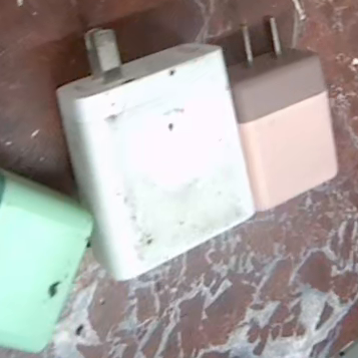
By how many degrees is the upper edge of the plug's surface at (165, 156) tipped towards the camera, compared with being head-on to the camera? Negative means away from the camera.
12
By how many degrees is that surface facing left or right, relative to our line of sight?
25 degrees right
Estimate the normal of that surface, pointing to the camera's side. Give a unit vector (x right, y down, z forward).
[0.43, 0.21, -0.88]
